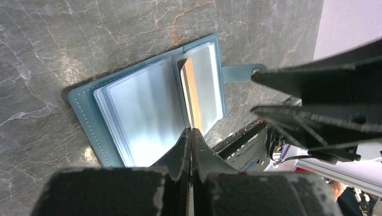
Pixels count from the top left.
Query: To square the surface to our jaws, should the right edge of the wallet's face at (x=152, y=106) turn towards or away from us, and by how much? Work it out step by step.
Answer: Normal (right, down, forward): x=0.74, y=0.19, z=-0.65
Line between the fingertips: x=1.00, y=0.00, z=-0.01
Result: Turn it 48 deg towards us
